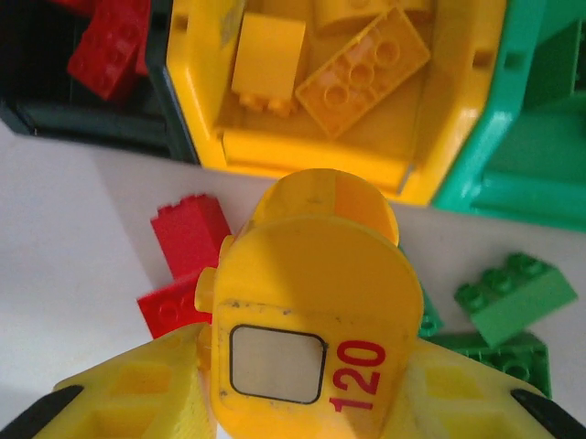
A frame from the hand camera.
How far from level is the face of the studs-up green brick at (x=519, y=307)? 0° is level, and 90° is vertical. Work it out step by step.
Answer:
Normal (right, down, forward): [-0.14, 0.12, -0.98]
Up: [-0.16, 0.13, -0.98]
Result: 1 degree
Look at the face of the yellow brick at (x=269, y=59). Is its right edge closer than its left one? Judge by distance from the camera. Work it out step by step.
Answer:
Normal (right, down, forward): [-0.12, 0.11, -0.99]
Result: yep
